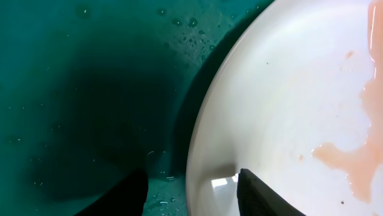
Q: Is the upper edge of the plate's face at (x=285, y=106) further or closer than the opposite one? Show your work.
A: Normal (right, down, forward): x=0.18, y=0.20, z=-0.96
Result: closer
